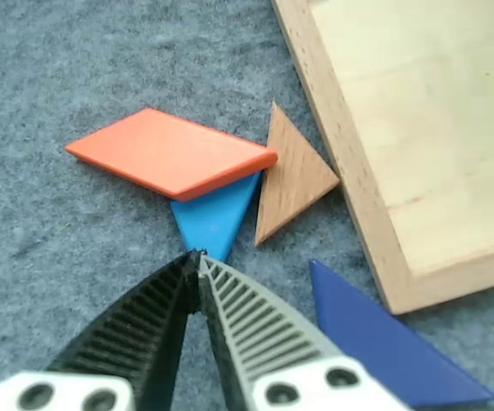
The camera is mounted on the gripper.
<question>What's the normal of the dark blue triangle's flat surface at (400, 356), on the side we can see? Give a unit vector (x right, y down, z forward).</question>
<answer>(-0.05, -0.24, -0.97)</answer>
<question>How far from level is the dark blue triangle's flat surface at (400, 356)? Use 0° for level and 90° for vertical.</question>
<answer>11°</answer>
